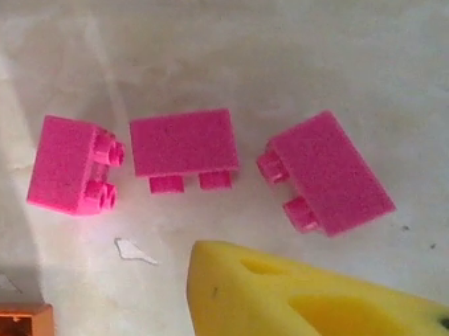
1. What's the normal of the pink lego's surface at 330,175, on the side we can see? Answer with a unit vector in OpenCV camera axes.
(0.00, -0.08, -1.00)
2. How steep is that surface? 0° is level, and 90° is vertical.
2°
